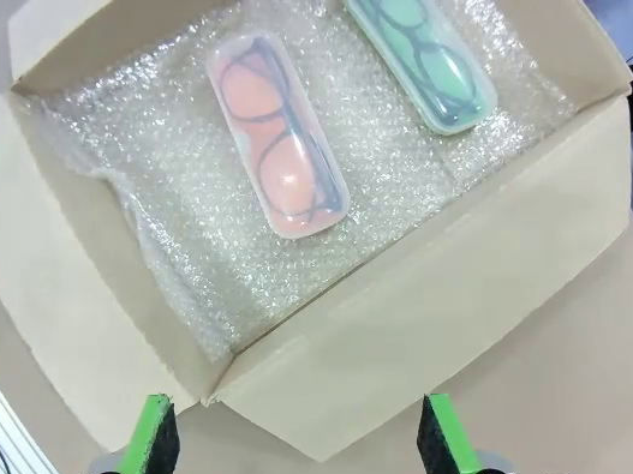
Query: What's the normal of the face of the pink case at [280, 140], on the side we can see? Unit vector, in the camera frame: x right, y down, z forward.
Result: [0.02, -0.03, -1.00]
